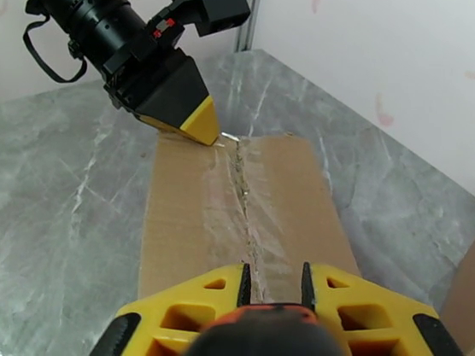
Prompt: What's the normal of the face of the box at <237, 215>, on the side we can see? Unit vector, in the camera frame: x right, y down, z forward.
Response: (0.08, -0.73, -0.67)

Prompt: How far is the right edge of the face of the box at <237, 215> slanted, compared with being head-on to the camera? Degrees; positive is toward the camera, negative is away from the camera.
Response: -6

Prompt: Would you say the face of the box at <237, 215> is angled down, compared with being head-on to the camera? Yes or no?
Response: No

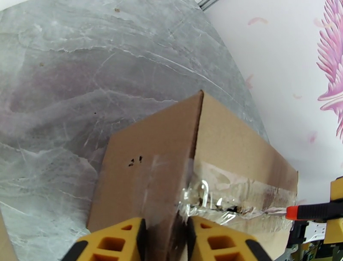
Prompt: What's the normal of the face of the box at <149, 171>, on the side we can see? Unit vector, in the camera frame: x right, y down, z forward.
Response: (-0.77, -0.38, -0.51)

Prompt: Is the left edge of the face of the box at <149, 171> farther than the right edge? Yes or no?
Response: Yes

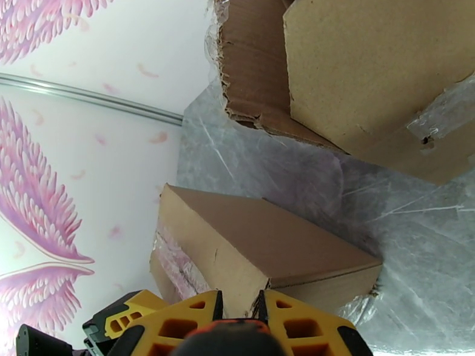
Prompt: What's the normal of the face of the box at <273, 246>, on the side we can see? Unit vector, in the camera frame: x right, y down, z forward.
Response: (0.27, -0.96, -0.10)

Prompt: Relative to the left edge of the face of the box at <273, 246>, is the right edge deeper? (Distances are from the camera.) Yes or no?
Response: Yes

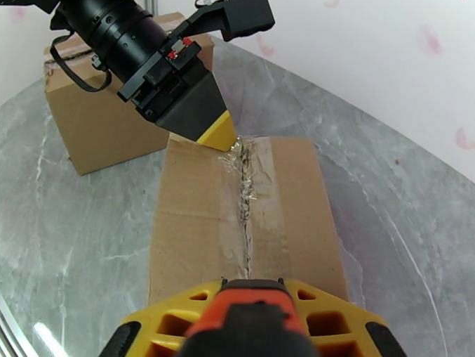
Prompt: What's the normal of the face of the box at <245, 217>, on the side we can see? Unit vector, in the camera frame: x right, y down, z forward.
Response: (0.05, -0.65, -0.75)

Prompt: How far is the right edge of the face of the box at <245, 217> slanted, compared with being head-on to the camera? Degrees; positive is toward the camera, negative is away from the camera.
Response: -4

